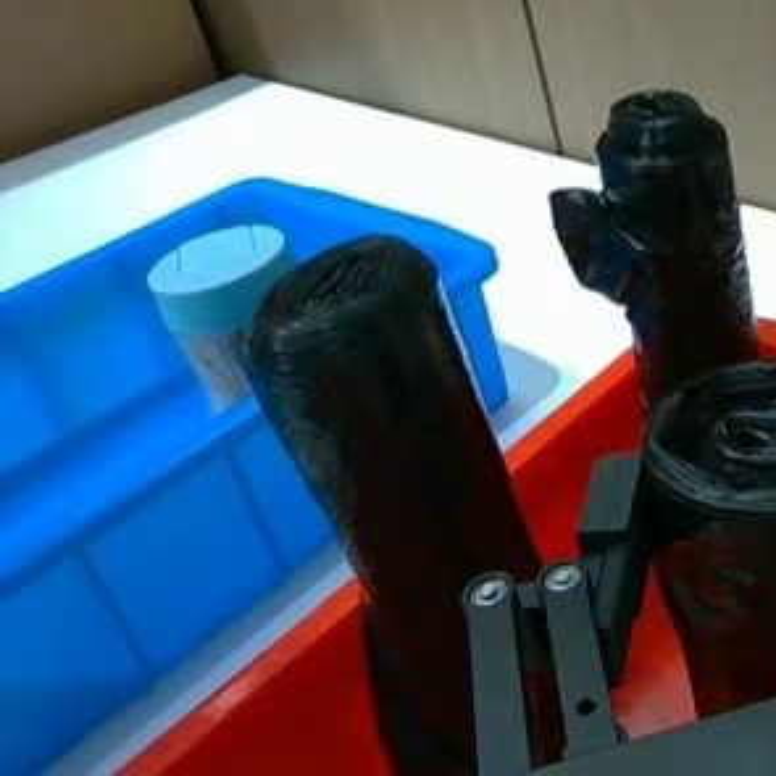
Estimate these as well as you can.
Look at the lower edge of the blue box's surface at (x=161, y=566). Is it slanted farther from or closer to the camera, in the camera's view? farther from the camera
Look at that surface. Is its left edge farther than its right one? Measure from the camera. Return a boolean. false
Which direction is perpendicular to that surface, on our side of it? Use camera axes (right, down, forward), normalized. x=0.63, y=0.34, z=-0.70
